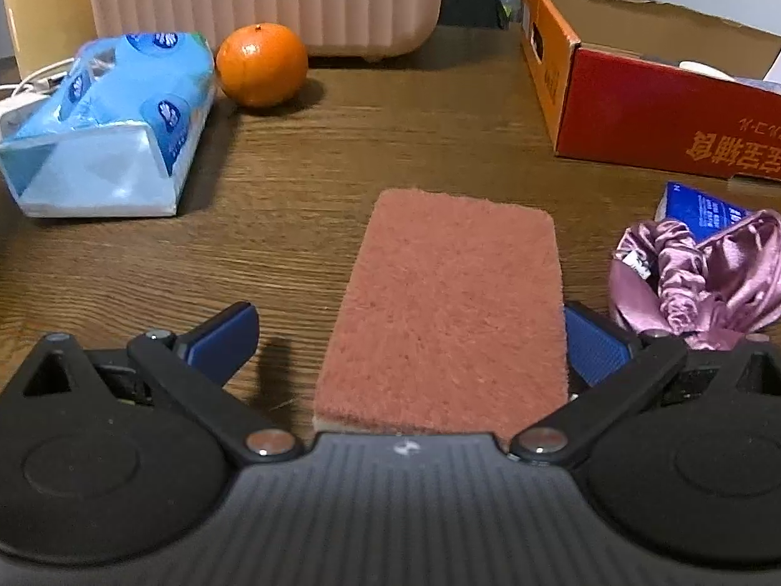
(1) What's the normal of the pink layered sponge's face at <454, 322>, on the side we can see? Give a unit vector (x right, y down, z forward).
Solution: (-0.04, -0.62, -0.78)
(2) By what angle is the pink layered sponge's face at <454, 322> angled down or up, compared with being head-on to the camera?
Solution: up by 35°
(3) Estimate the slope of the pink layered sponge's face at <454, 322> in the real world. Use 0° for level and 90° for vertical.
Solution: 4°
